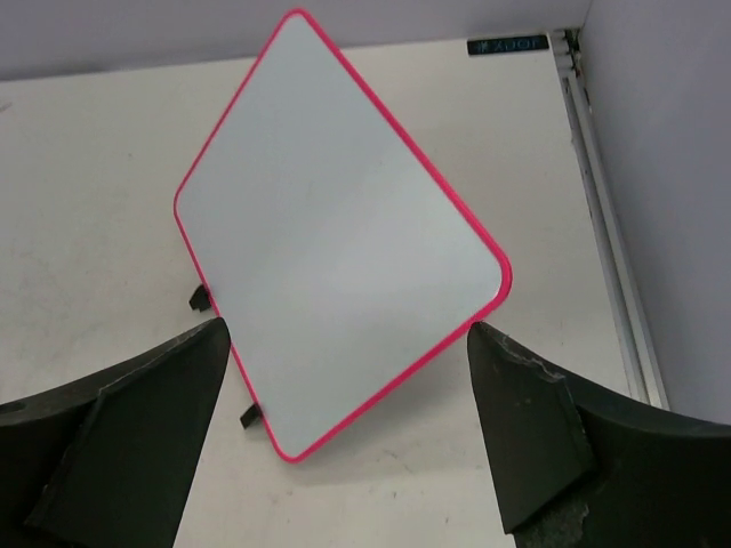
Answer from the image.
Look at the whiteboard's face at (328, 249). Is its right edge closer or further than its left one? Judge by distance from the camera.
Closer.
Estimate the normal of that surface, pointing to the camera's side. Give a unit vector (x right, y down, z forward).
[-0.61, -0.04, -0.79]
